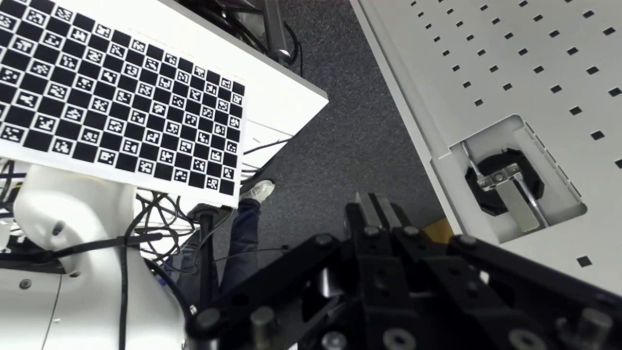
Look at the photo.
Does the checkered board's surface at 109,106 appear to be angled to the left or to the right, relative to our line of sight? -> Right
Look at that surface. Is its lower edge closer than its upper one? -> Yes
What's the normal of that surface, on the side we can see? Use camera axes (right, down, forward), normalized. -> x=0.60, y=-0.33, z=-0.72
